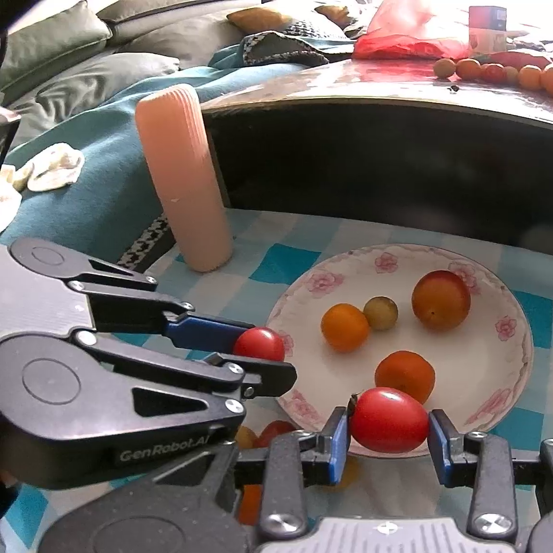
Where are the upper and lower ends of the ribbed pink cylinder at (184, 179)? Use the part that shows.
(162, 89) and (214, 268)
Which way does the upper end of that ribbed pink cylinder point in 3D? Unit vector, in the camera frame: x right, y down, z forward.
x=-0.20, y=-0.75, z=-0.63
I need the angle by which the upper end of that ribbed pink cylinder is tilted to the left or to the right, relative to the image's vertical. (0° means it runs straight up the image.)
left by 16°
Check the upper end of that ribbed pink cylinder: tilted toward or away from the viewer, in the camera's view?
toward
